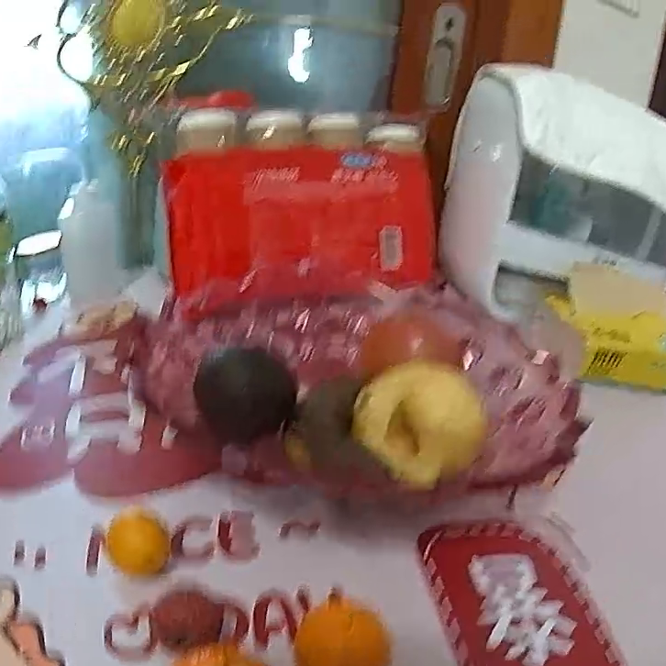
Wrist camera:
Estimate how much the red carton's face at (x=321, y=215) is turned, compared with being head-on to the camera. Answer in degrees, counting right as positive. 28
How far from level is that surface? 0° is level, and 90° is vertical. 72°
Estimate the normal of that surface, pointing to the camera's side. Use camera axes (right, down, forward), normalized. (0.48, 0.11, -0.87)
